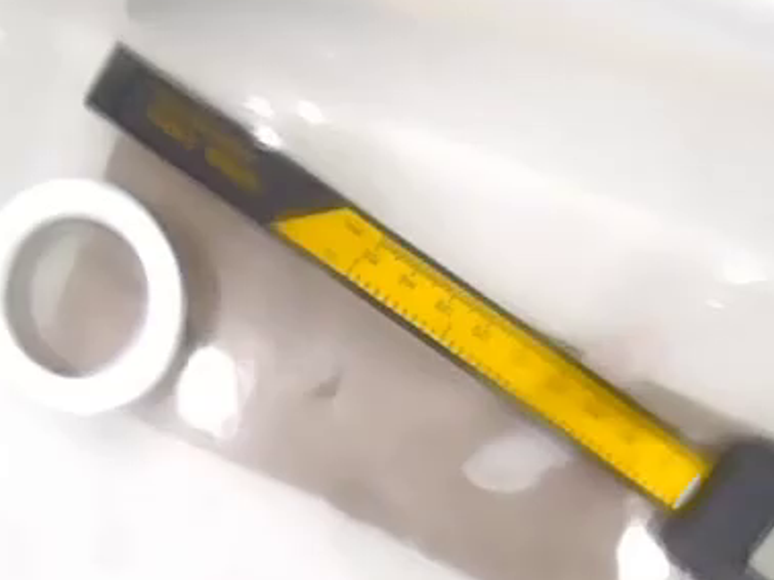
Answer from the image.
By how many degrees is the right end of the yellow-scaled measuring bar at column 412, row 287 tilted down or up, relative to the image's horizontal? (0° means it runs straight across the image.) down by 35°
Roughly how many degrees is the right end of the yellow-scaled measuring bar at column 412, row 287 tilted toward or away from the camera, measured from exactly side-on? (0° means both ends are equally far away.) toward the camera by 8°
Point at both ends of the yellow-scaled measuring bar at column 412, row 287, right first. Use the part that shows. column 694, row 488 and column 101, row 70
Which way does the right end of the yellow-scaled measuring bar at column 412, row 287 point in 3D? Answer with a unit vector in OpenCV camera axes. [0.82, 0.56, -0.14]
